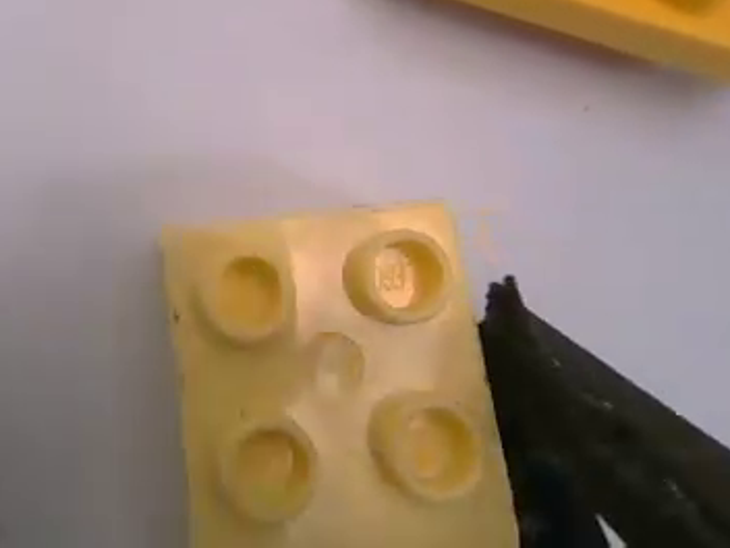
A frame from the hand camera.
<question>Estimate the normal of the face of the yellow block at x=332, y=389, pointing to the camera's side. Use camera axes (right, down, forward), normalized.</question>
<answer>[0.28, -0.02, -0.96]</answer>
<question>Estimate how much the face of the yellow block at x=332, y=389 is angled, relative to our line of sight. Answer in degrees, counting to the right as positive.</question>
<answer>14</answer>
